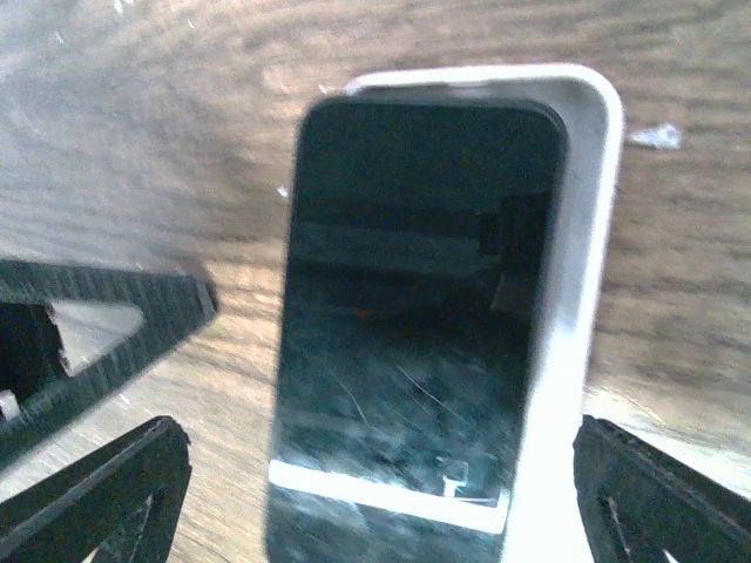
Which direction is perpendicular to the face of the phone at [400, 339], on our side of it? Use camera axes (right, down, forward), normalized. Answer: (-0.31, 0.11, -0.94)
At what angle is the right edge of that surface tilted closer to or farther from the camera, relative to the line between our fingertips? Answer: closer by 17°
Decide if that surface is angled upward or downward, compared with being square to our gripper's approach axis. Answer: up
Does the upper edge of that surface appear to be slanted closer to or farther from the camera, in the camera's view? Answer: closer
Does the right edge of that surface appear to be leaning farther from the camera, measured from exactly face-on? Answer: no
